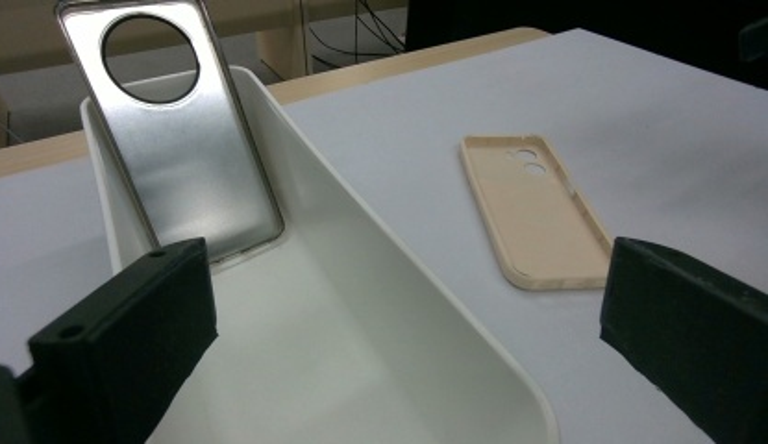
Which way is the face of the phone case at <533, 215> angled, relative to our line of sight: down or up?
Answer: up
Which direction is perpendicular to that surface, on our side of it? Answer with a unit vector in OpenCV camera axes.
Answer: [0.04, -0.73, -0.68]
